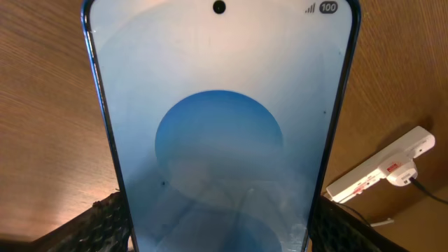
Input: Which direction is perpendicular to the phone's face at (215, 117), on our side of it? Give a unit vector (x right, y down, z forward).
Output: x=-0.04, y=0.38, z=-0.92
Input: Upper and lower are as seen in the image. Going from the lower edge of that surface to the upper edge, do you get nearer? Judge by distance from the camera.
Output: Yes.
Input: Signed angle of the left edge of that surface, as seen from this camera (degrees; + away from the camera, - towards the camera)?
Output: 5
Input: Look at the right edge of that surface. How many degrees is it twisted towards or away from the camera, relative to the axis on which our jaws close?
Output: 2 deg towards the camera.
